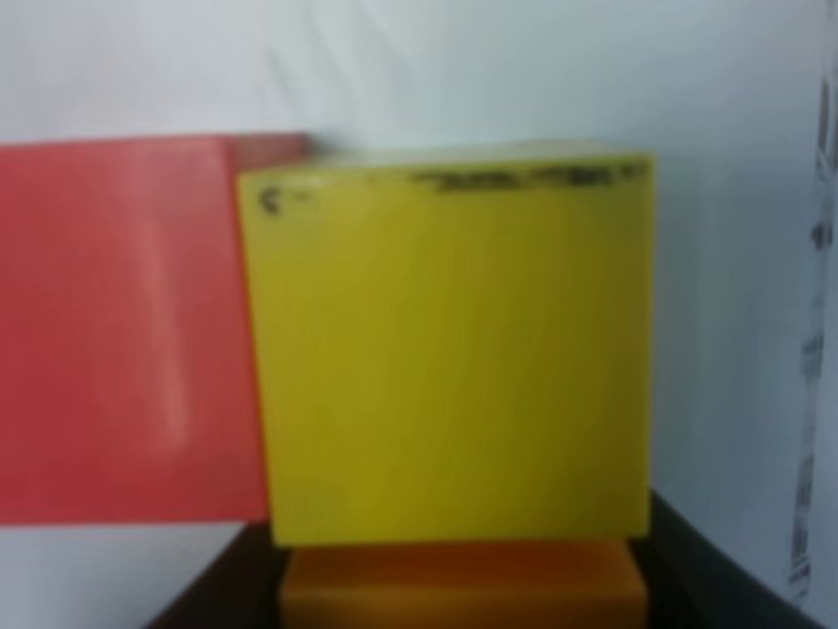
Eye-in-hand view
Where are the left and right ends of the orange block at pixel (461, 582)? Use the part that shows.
(280, 586) and (644, 579)

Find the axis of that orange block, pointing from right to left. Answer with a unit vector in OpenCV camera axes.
x=-1.00, y=0.03, z=0.02

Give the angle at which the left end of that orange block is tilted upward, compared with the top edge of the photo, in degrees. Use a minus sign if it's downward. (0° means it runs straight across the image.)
-1

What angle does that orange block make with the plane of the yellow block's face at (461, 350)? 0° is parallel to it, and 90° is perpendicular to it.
0°.

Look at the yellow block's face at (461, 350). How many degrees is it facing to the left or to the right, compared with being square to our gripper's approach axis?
2° left.

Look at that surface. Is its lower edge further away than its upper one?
Yes.

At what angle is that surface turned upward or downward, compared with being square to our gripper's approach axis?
8° up.

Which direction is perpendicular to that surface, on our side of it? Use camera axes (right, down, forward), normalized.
x=-0.01, y=0.25, z=-0.97

